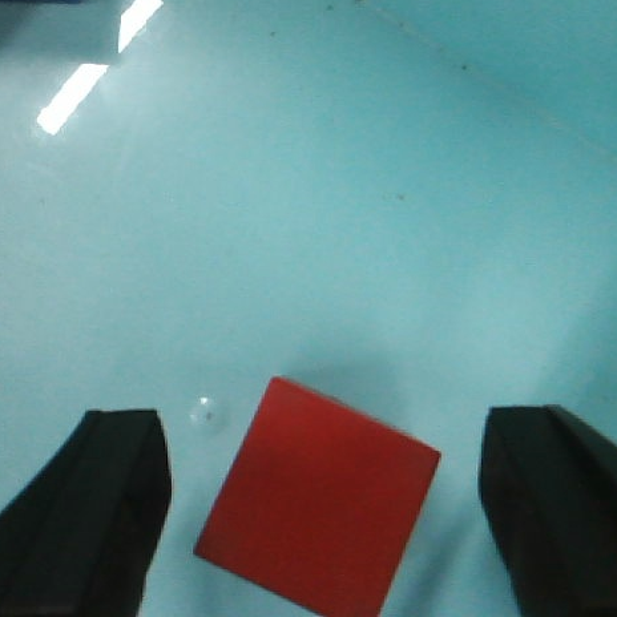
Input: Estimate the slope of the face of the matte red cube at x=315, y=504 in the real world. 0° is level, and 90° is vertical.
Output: 2 deg
